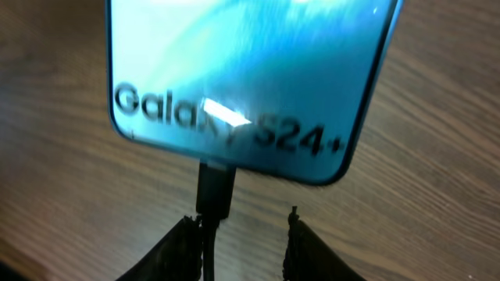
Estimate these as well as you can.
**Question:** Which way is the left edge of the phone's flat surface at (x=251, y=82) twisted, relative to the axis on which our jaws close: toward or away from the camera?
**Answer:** Away

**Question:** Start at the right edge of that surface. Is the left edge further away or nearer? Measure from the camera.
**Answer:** Further away

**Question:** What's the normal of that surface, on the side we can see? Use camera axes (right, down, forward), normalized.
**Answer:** x=-0.18, y=0.24, z=-0.95

